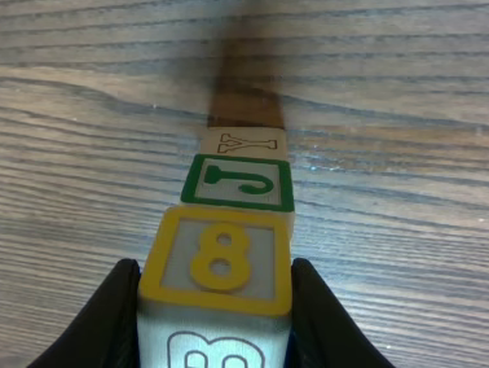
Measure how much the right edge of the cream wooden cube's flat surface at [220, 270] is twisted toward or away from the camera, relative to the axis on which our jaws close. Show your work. Normal (right, down, forward): (0.09, -0.75, -0.66)
Line between the fingertips: (0.99, 0.00, 0.10)
Result: 1 degree away from the camera.
